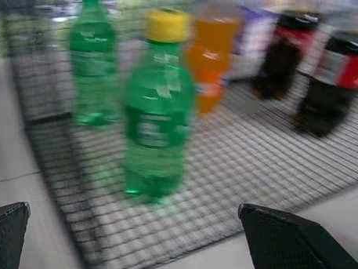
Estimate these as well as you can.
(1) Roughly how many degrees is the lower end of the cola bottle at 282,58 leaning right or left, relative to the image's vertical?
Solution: Left by 24 degrees.
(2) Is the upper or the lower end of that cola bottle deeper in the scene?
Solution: The lower end.
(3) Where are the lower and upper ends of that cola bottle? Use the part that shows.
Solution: 264,99 and 304,11
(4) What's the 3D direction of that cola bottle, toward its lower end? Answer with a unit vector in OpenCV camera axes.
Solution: [-0.21, 0.83, 0.52]
